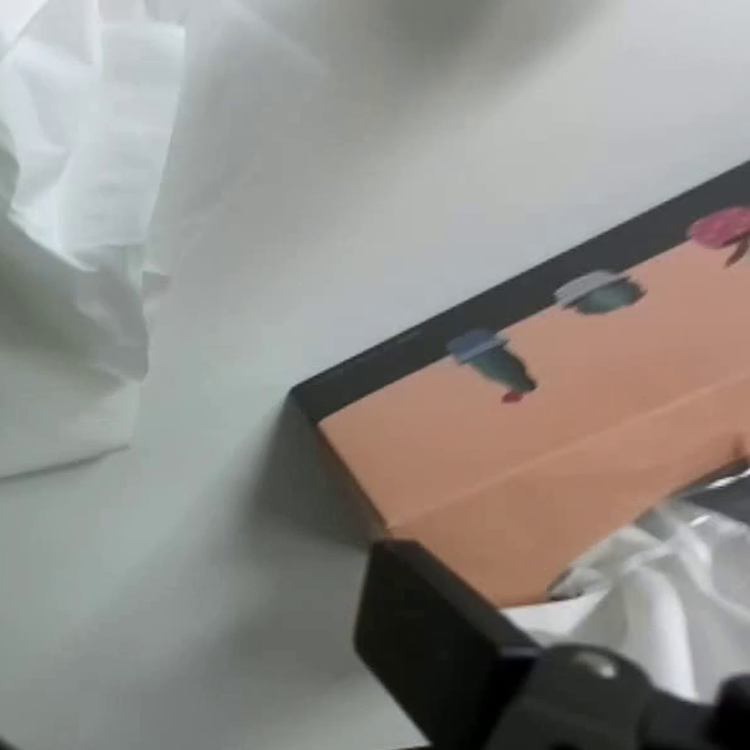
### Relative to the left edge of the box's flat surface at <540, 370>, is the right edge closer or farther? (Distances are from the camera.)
closer

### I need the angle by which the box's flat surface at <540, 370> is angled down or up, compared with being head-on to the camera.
up by 56°

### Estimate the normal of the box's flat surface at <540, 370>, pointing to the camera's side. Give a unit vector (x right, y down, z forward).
x=-0.34, y=-0.79, z=-0.51

